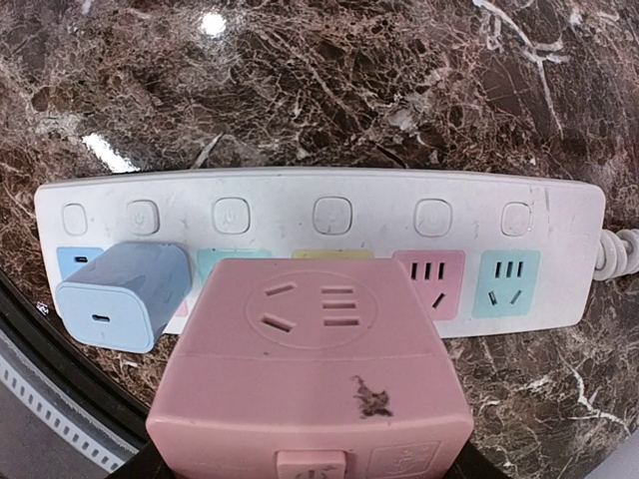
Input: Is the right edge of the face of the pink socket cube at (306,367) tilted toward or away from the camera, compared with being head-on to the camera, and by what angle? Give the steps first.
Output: Normal (right, down, forward): (0.03, -0.89, -0.45)
Result: Away from the camera by 1 degree.
